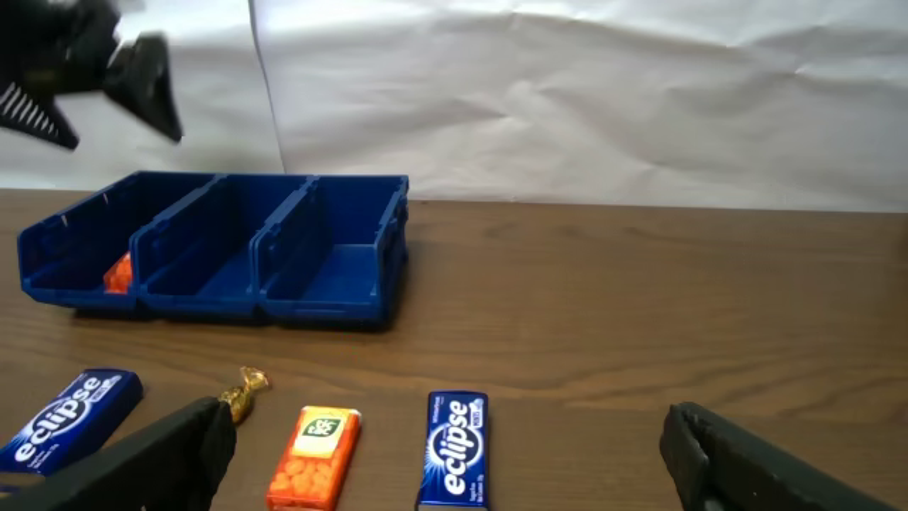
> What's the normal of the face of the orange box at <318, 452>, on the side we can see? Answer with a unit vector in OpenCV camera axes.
x=0.01, y=-0.86, z=-0.50
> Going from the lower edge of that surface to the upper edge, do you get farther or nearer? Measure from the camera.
farther
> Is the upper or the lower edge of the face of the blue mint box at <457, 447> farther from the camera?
upper
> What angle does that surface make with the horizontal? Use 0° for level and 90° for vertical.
1 degree
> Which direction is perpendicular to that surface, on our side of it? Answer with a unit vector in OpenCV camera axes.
x=0.01, y=-0.86, z=-0.50
